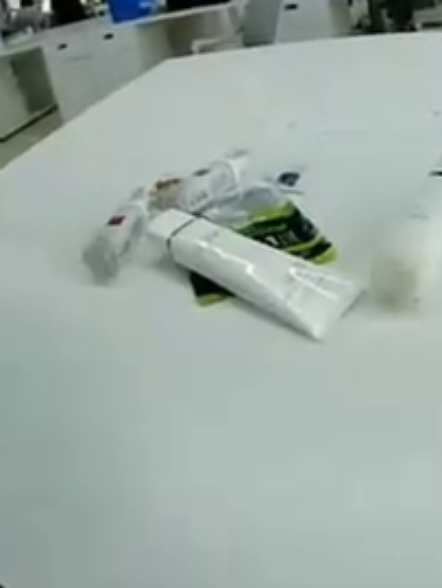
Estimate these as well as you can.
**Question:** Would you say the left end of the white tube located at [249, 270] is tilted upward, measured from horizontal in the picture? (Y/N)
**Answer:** Y

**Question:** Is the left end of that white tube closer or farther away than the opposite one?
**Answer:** Farther away

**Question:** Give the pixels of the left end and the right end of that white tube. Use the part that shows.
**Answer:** [151, 222] and [348, 315]

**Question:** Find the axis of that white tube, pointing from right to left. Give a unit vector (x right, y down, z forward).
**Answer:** x=-0.77, y=-0.42, z=0.49

